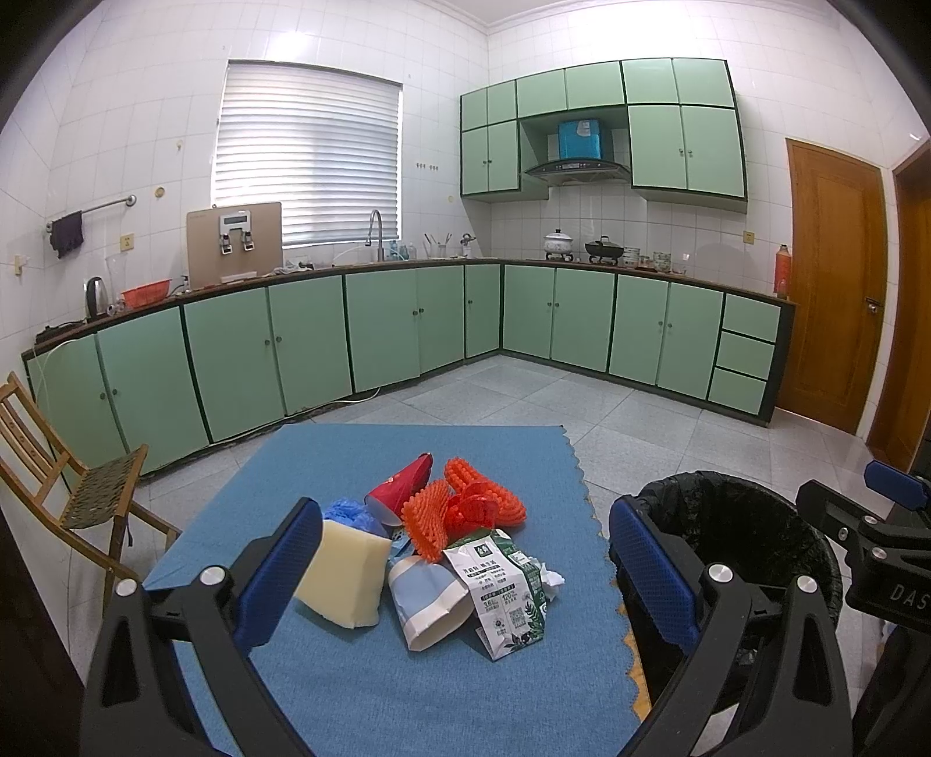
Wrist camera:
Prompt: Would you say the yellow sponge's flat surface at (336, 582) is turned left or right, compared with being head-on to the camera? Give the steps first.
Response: Normal (right, down, forward): (-0.26, -0.39, -0.88)
Result: Left.

